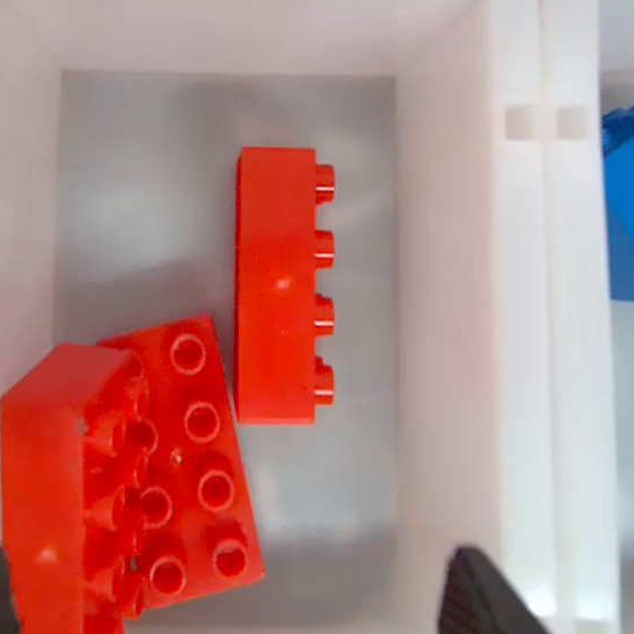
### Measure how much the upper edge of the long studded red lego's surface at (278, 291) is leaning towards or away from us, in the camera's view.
towards by 3°

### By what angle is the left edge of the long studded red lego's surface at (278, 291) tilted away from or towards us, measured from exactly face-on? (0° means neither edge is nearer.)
towards by 2°

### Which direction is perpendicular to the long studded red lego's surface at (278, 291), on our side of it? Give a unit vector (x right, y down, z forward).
(0.08, 0.09, -0.99)

